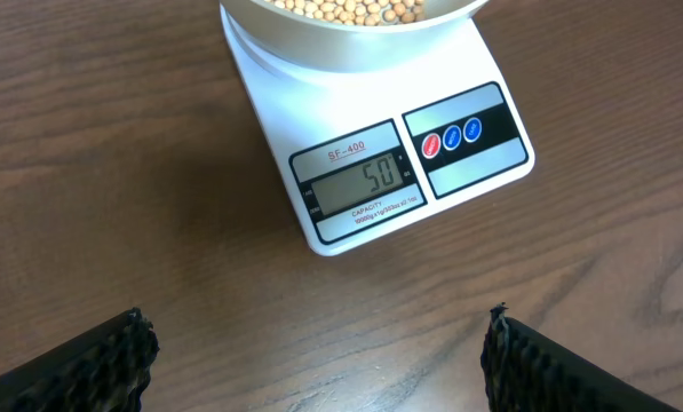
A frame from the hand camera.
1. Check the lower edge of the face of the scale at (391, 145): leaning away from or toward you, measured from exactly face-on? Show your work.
Normal (right, down, forward): (0.15, -0.11, -0.98)
Result: Toward me.
